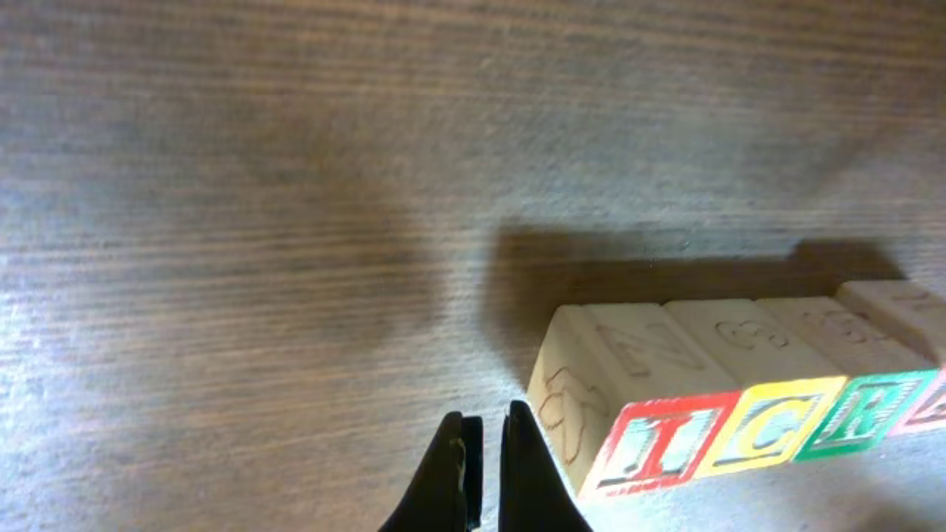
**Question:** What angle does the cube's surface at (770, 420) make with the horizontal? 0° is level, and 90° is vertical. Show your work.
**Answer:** Normal (right, down, forward): x=0.25, y=0.51, z=-0.82
Up: x=0.26, y=0.52, z=-0.81
Result: 1°

